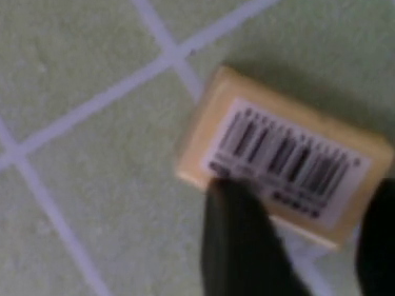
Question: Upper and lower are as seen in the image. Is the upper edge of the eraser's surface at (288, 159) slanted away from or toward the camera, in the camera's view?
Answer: Toward.

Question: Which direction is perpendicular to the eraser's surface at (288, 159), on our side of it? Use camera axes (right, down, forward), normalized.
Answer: [0.02, 0.26, -0.97]

